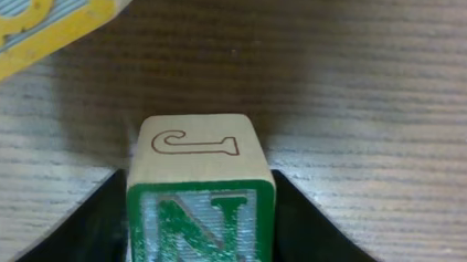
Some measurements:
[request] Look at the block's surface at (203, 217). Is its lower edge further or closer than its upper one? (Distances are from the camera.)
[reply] Further
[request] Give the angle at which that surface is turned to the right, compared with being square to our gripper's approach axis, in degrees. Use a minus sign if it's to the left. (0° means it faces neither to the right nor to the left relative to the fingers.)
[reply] 1
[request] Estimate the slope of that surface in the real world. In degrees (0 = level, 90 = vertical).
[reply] 4 deg
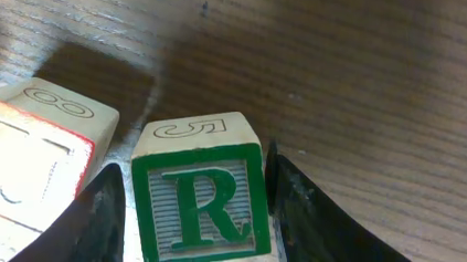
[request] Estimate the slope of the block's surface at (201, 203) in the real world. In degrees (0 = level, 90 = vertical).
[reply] 1 deg
